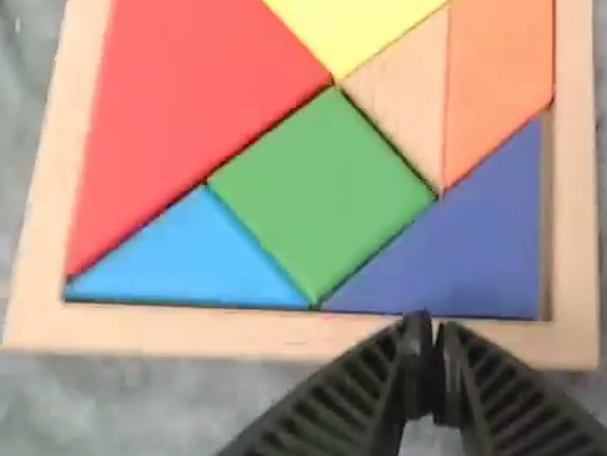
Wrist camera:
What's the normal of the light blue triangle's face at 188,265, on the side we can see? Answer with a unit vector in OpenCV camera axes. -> x=-0.08, y=-0.20, z=-0.98
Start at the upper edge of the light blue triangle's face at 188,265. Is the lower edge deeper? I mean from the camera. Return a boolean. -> False
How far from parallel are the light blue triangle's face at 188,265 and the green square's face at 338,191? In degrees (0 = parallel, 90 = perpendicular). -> 1 degree
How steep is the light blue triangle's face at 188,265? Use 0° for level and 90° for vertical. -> 2 degrees
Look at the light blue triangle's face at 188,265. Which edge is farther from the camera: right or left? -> Left
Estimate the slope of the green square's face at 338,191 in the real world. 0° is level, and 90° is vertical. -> 0 degrees
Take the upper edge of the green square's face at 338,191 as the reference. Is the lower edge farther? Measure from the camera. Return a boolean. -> False
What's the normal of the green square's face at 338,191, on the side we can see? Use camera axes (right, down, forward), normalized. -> x=-0.06, y=-0.21, z=-0.98
